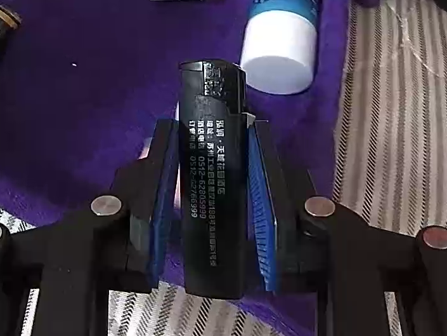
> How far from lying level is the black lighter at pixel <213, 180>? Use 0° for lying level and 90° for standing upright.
14 degrees
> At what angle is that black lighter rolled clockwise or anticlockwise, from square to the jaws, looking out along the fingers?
anticlockwise by 5 degrees
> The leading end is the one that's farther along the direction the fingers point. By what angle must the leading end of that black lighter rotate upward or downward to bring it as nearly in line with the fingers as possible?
turn it down by 53 degrees
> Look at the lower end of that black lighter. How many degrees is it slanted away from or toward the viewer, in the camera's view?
toward by 1 degree
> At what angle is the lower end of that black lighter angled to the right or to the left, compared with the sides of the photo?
right by 4 degrees
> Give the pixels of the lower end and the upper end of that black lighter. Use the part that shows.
<221, 299> and <206, 60>
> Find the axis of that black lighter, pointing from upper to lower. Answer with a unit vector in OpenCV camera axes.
x=0.07, y=1.00, z=-0.04
